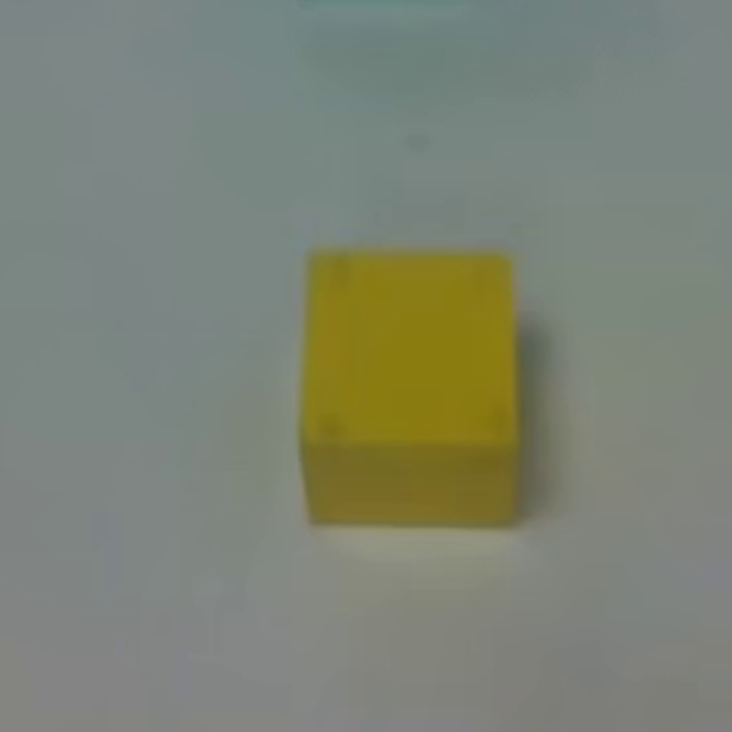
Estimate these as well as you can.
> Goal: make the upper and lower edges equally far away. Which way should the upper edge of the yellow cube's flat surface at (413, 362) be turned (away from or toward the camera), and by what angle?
turn it 26 degrees toward the camera
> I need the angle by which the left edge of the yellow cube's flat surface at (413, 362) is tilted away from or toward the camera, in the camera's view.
1 degree away
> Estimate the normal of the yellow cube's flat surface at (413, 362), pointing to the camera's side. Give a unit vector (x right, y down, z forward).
(-0.04, -0.44, -0.90)
